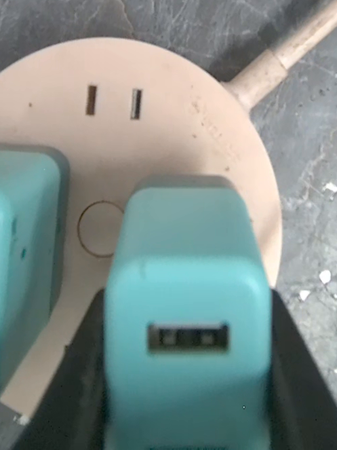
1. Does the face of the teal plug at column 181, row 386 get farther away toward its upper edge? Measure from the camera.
No
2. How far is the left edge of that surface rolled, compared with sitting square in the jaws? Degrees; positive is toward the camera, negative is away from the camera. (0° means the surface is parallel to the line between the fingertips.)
1
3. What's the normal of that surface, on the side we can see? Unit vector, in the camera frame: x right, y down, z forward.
x=-0.01, y=0.37, z=-0.93
